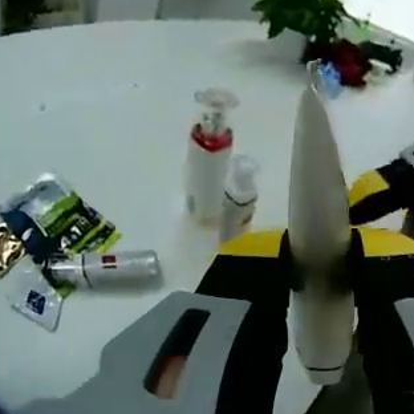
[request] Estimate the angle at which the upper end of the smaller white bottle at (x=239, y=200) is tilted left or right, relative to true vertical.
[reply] Left by 2°.
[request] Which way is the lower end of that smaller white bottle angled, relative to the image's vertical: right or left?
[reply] Left.
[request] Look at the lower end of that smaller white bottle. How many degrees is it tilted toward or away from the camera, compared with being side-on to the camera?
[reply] Away by 41°.
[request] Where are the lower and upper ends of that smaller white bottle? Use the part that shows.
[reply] (x=231, y=244) and (x=247, y=155)
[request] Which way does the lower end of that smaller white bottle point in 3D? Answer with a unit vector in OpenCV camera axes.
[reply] x=-0.09, y=0.74, z=0.67
